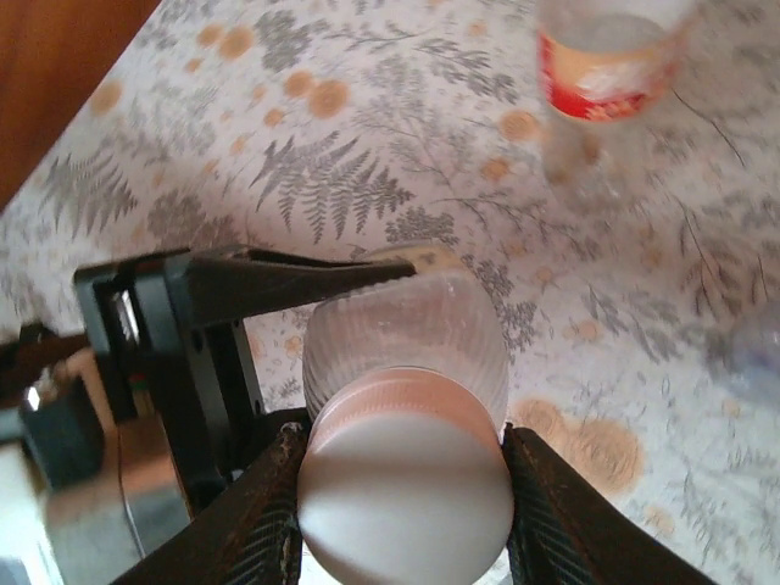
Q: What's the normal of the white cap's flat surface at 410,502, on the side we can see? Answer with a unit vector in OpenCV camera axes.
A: [-0.04, 0.04, -1.00]
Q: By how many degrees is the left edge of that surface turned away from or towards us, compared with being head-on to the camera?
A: 0 degrees
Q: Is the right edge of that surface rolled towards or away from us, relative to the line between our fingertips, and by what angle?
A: towards by 1 degree
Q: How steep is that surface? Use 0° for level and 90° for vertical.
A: 25 degrees
